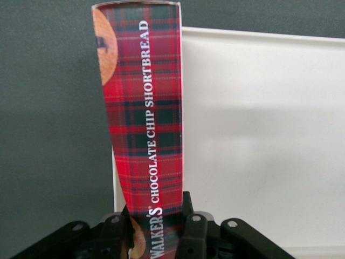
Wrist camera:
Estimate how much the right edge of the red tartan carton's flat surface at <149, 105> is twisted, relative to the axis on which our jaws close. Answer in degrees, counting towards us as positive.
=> -4
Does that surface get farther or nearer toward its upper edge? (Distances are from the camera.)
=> nearer
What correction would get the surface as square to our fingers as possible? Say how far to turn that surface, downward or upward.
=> turn it up by 11 deg
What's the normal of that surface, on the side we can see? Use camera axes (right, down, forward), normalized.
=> [0.06, 0.33, -0.94]
